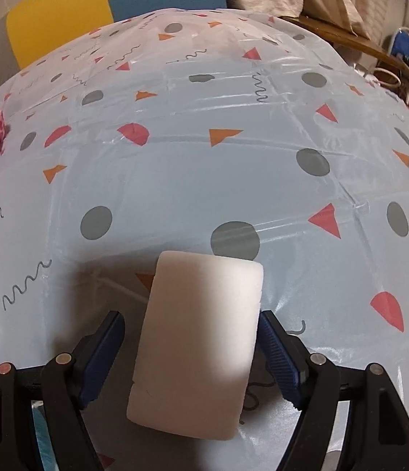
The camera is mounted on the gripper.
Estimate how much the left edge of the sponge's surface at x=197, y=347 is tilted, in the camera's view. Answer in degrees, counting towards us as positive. -5
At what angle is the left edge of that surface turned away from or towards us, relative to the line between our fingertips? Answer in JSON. {"direction": "away", "degrees": 7}
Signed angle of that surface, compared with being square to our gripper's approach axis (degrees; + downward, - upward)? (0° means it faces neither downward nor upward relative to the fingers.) -35
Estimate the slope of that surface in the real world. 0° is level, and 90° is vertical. 1°
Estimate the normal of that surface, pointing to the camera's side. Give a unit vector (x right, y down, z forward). x=-0.05, y=-0.41, z=-0.91
